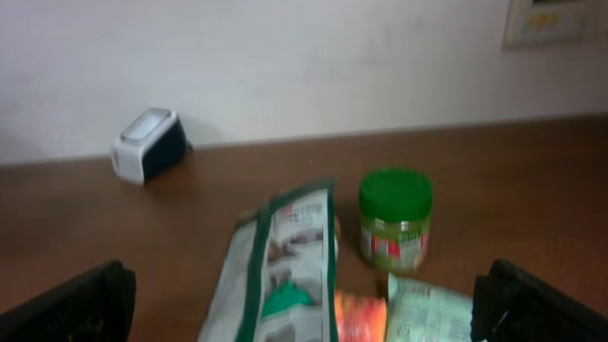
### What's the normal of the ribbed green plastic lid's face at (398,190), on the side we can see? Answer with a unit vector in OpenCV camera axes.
[-0.10, -0.82, -0.56]

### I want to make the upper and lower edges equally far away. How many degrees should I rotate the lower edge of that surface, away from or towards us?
Turn it away from us by 52 degrees

